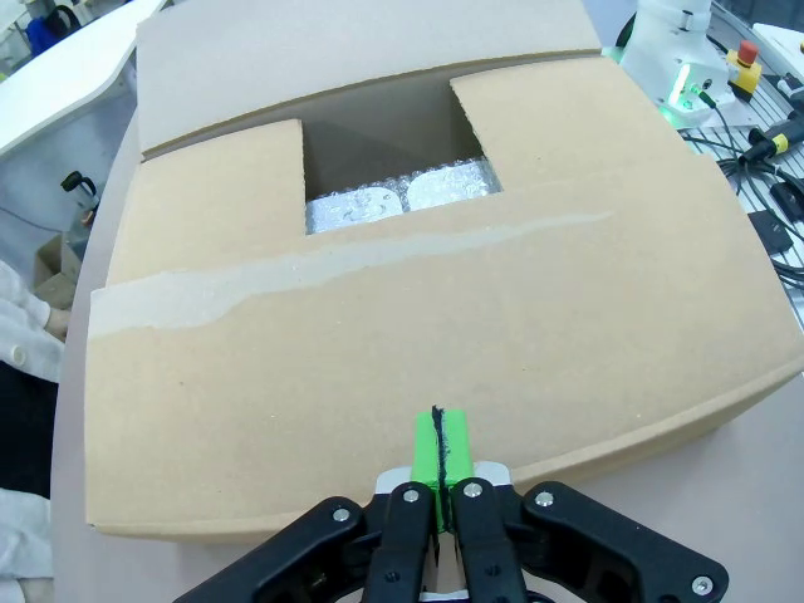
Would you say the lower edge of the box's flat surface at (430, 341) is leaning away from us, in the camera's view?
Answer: No.
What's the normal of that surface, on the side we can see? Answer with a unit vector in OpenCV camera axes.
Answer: (-0.08, -0.42, -0.90)
